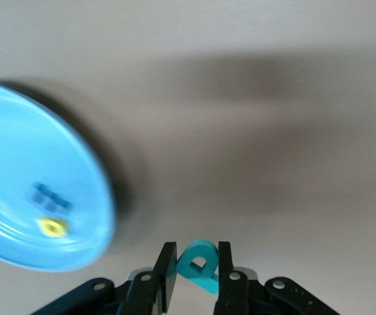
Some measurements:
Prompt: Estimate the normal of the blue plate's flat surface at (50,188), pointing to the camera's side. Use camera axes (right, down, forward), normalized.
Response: x=-0.27, y=0.39, z=-0.88

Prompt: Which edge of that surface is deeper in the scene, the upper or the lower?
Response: the lower edge

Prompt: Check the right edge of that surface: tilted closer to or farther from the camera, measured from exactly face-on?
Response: closer to the camera

